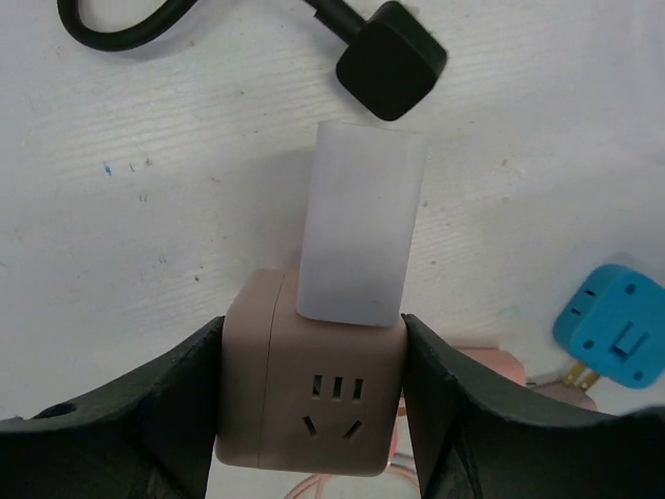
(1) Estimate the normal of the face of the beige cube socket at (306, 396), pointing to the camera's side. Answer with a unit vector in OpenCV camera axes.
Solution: (0.00, 0.16, -0.99)
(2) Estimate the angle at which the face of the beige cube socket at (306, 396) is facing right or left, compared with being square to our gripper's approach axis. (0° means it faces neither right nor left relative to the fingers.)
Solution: 0°
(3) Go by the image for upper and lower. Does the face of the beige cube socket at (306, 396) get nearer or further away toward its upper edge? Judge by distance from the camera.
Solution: Nearer
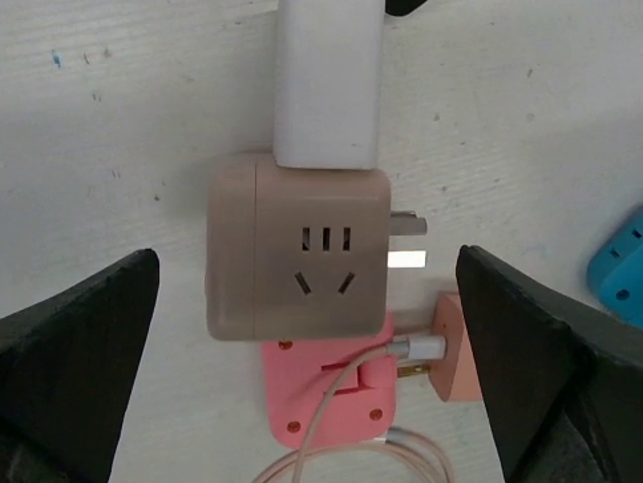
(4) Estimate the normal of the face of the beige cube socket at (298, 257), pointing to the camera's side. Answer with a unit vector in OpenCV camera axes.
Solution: (0.10, 0.29, -0.95)
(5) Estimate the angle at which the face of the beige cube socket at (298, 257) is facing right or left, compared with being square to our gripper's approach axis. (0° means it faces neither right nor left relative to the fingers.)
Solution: Right by 8°
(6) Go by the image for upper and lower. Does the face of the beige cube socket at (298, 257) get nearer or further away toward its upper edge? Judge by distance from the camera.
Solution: Nearer
